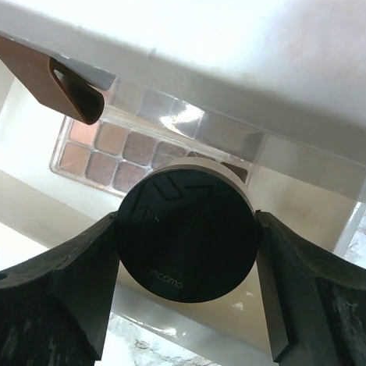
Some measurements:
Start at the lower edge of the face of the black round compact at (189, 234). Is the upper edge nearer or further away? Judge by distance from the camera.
nearer
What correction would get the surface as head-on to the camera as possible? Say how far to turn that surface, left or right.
turn it 9 degrees right
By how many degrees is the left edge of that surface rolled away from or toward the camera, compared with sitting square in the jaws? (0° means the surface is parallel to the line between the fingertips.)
5 degrees away
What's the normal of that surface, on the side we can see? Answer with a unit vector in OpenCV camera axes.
[-0.17, 0.16, -0.97]
